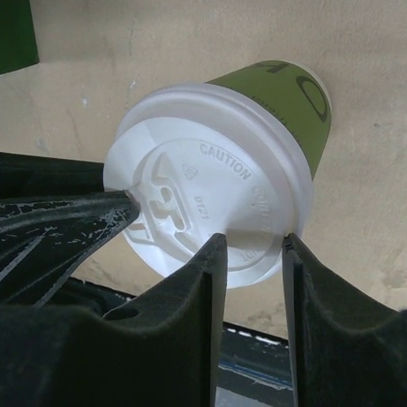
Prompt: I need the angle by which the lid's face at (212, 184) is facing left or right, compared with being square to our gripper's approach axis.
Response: left by 19°

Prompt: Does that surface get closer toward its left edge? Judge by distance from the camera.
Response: no

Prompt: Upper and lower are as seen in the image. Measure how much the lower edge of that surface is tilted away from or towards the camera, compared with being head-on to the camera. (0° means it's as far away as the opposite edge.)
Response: away by 33°

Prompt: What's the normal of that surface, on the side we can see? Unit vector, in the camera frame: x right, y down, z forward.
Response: (-0.43, 0.53, -0.73)

